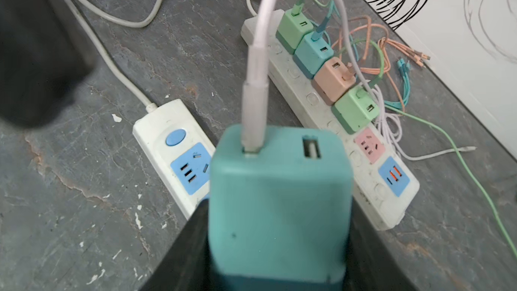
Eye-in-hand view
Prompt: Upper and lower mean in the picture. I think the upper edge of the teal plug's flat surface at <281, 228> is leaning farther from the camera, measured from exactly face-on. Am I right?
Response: no

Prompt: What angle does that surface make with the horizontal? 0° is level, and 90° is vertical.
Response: 50 deg

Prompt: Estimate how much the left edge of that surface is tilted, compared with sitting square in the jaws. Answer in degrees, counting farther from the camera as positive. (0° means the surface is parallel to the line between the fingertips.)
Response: 2

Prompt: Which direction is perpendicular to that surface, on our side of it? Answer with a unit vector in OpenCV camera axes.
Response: (-0.09, 0.45, -0.89)

